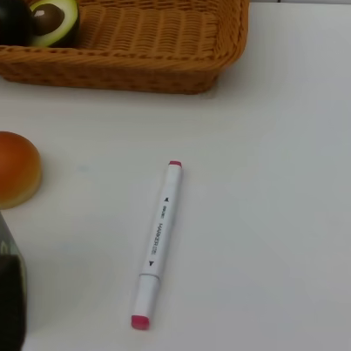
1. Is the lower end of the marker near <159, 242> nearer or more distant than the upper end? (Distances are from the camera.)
nearer
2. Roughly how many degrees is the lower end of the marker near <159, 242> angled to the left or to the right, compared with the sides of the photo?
left by 13°
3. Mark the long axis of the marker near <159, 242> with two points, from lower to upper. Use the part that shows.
<139, 329> and <177, 161>
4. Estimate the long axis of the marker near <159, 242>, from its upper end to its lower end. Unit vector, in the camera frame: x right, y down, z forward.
x=-0.17, y=0.74, z=-0.65
